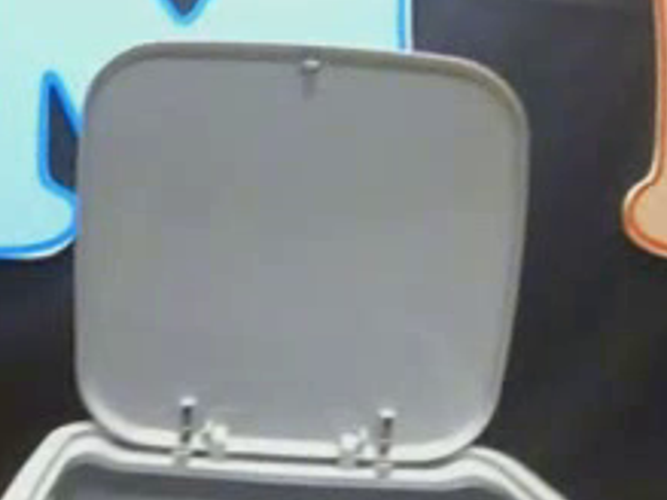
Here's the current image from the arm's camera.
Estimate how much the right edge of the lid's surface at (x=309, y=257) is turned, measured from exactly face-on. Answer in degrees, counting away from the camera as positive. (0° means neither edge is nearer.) 6
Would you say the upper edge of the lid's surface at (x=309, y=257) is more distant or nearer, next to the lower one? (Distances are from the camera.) nearer
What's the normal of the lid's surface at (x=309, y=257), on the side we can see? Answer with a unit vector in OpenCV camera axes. [0.13, 0.14, -0.98]
